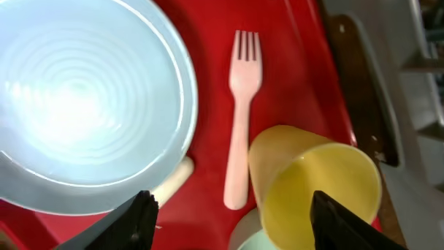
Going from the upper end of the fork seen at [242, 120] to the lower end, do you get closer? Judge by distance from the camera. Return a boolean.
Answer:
False
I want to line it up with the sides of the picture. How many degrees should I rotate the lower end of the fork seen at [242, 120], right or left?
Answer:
Turn it 5° right.
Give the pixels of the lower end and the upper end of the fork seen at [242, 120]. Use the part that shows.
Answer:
[233, 209] and [250, 31]
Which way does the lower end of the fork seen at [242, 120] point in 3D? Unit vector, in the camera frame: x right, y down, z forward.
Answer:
x=-0.07, y=0.95, z=0.30
